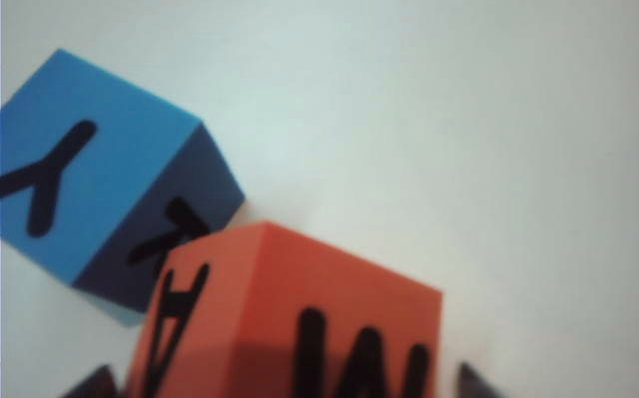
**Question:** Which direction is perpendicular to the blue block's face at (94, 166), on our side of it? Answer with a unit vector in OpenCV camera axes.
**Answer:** (-0.02, -0.38, -0.92)

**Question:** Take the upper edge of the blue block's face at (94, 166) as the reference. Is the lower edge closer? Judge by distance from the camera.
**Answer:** Yep

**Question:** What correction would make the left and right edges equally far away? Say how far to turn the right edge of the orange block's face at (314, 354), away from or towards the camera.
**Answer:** Turn it 33 degrees towards the camera

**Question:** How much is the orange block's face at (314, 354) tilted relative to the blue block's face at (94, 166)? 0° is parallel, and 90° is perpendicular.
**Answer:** 34 degrees

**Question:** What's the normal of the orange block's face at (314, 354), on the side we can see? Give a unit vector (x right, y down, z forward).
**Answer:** (0.55, -0.30, -0.78)

